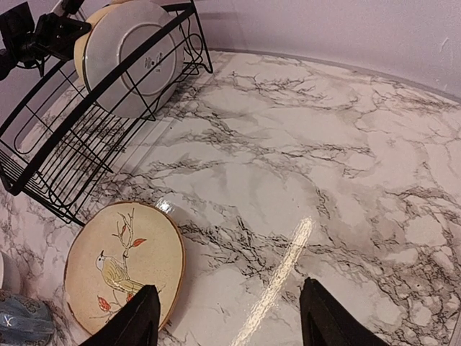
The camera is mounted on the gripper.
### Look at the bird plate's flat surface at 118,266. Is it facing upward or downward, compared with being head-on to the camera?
up

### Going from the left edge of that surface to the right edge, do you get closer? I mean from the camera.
yes

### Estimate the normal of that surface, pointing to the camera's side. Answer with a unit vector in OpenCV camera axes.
(-0.24, -0.52, -0.82)

